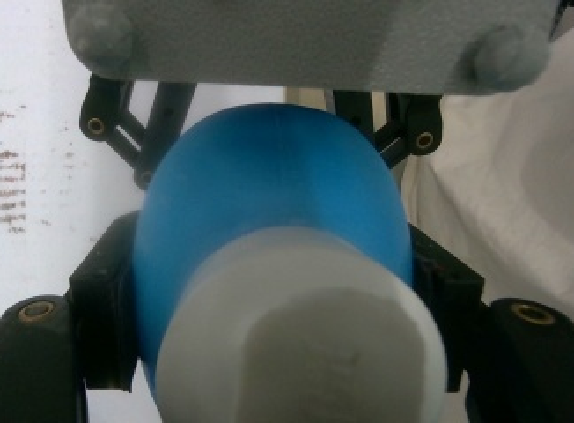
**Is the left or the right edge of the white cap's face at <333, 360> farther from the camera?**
the right edge

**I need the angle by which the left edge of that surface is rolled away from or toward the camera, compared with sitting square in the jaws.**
1° toward the camera

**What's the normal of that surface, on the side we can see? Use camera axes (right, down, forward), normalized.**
x=0.20, y=0.07, z=-0.98

